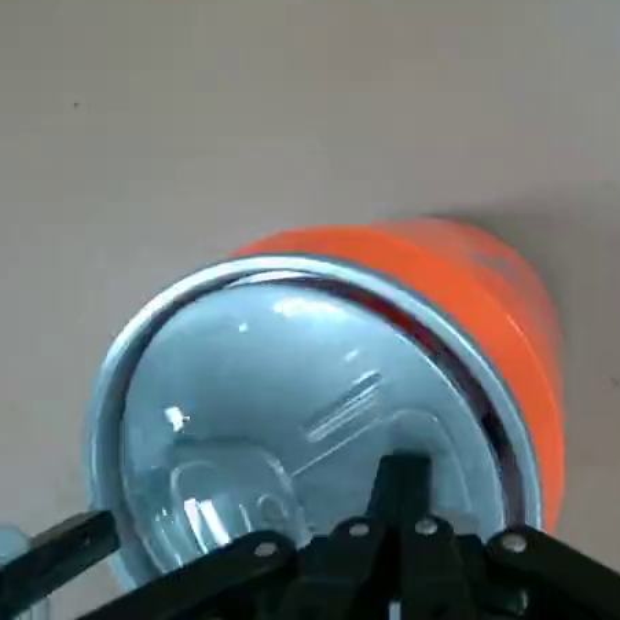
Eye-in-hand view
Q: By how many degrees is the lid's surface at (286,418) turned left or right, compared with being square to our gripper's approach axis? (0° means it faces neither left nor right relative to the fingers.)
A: 12° left
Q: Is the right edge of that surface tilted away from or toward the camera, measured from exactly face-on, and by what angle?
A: 29° toward
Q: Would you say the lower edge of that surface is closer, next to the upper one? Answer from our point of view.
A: No
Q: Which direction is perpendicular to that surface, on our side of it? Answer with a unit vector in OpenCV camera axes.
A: (-0.43, 0.13, -0.89)
